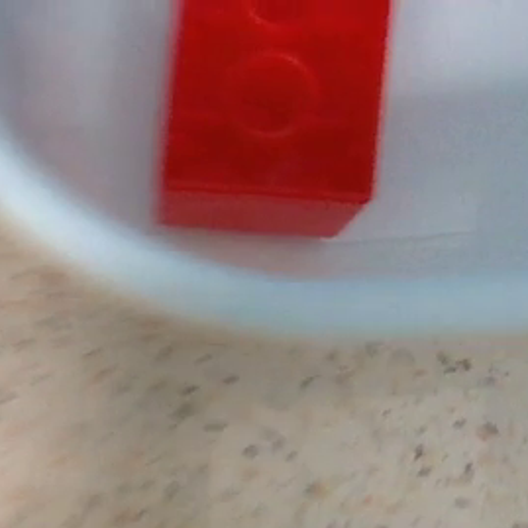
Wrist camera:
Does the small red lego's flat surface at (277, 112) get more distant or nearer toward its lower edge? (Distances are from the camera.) nearer
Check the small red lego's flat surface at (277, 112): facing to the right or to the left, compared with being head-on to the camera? right
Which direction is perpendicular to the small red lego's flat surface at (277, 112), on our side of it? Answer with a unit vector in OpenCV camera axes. [0.13, -0.19, -0.97]
